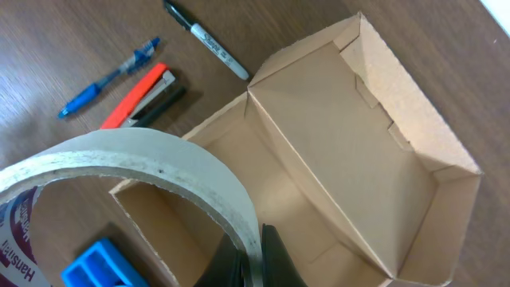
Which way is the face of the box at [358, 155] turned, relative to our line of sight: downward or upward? Up.
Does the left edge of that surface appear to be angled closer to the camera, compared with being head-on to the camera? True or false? True.
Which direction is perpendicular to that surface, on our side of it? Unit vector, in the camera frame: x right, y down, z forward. x=0.38, y=-0.29, z=-0.88
